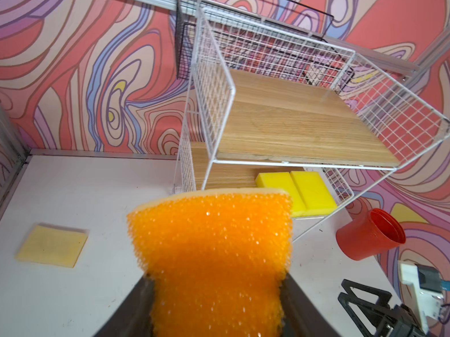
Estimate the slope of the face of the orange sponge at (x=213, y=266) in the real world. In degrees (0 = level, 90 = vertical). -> 38 degrees
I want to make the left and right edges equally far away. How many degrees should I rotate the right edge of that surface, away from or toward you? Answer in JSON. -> {"turn": "toward", "degrees": 1}
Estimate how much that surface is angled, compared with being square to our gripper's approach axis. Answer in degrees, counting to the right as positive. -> 1
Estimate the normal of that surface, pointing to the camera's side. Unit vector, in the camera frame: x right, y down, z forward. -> x=0.07, y=-0.05, z=-1.00
